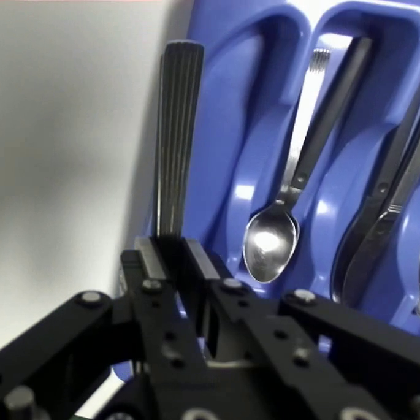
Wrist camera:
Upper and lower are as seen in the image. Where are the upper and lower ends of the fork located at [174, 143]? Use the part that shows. [184, 40] and [165, 238]
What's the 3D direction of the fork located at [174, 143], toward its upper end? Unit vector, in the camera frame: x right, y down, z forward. x=0.12, y=-0.95, z=-0.29
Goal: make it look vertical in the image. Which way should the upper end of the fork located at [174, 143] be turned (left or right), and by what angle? turn it left by 6°
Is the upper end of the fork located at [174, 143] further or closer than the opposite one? closer
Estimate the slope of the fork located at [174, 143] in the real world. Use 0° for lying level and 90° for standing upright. 5°
